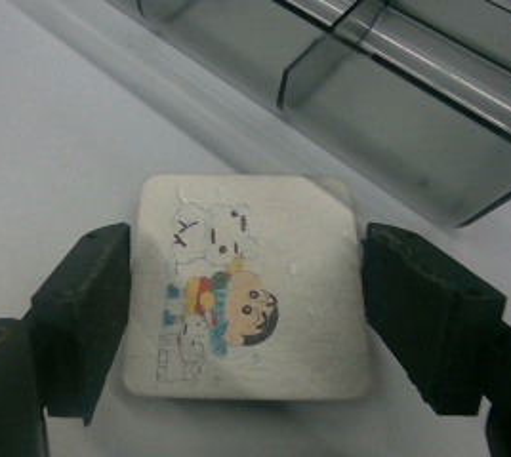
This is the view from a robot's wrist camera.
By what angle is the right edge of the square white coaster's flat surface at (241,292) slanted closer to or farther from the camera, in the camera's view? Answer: 4 degrees farther from the camera
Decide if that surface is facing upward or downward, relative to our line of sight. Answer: Upward
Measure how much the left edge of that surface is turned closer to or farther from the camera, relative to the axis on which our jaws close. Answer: 1 degree farther from the camera
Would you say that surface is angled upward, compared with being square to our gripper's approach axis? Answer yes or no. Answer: Yes
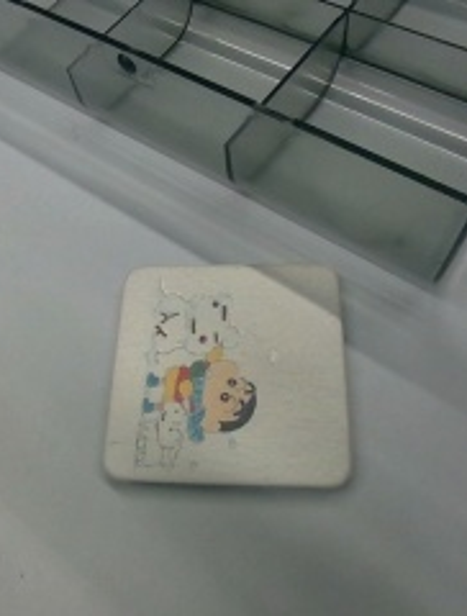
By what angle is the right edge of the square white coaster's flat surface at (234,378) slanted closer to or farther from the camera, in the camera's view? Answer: 3 degrees closer to the camera
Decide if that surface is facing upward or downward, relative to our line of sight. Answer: Upward
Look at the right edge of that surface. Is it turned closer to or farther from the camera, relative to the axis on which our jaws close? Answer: Closer to the camera
